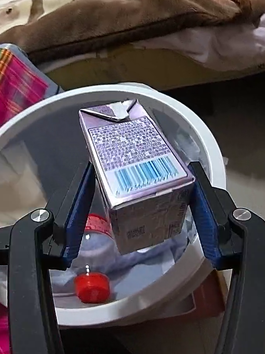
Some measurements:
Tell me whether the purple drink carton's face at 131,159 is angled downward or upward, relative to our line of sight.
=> Up
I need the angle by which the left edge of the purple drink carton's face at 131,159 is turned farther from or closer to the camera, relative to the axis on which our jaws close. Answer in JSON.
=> {"direction": "farther", "degrees": 2}
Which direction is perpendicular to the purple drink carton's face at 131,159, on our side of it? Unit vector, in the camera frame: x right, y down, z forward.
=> (-0.03, -0.62, -0.79)
